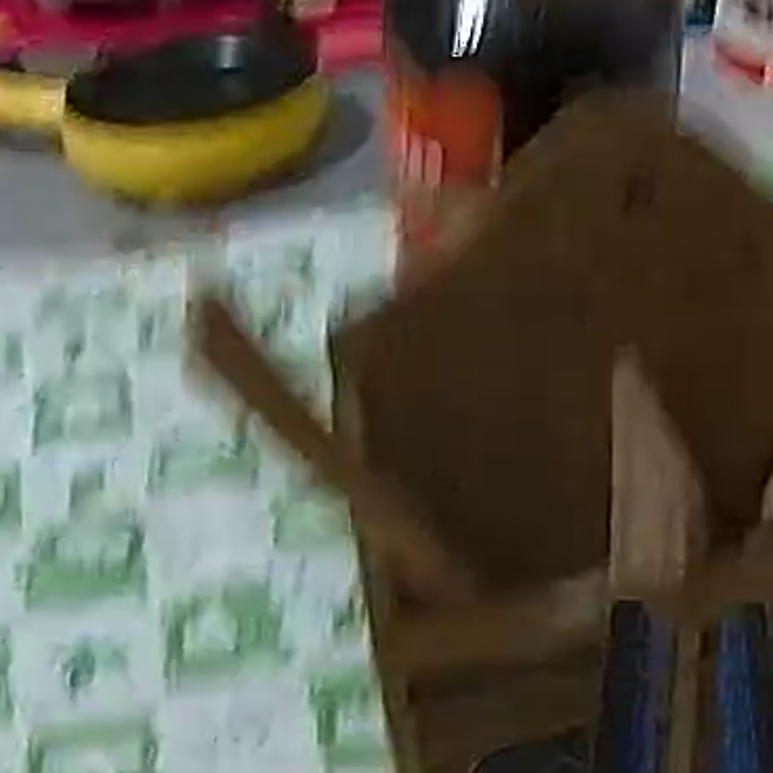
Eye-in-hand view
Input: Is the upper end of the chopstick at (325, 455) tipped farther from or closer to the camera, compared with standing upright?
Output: Closer
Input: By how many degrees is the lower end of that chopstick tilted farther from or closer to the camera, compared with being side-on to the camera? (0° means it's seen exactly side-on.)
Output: 48 degrees farther
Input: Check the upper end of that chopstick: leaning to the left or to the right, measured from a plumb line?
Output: Left
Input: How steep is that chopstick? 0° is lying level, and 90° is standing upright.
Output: 63 degrees
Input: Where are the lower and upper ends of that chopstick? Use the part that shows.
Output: (470, 600) and (184, 306)
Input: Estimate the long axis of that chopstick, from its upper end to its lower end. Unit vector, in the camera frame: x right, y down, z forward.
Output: x=0.45, y=0.53, z=0.72
